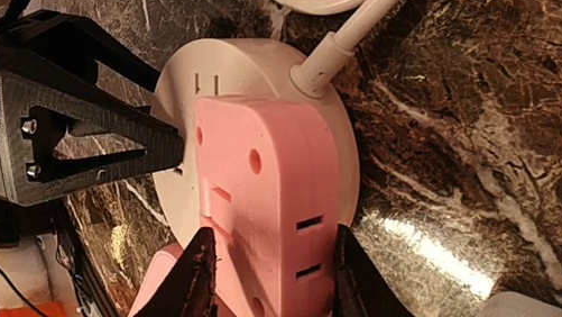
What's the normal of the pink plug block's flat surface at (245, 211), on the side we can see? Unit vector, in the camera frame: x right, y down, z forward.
(-0.84, 0.14, -0.53)
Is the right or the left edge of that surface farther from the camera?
the left edge
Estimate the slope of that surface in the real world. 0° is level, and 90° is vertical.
13°
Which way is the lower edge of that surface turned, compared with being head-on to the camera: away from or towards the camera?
away from the camera
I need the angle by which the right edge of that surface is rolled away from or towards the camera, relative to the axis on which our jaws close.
towards the camera by 58°
